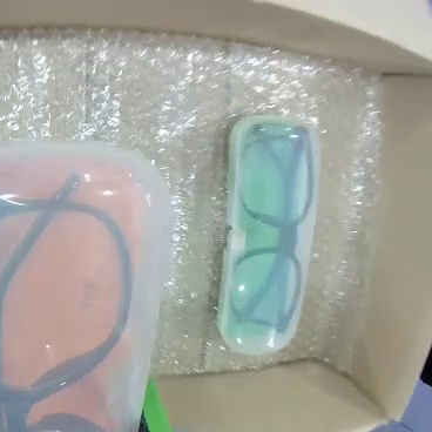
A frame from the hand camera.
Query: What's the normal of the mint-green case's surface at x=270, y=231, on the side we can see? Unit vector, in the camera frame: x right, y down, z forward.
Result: [0.13, 0.19, -0.97]
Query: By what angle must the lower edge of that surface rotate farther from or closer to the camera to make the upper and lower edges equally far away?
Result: turn it closer to the camera by 13 deg
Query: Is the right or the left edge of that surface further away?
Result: right
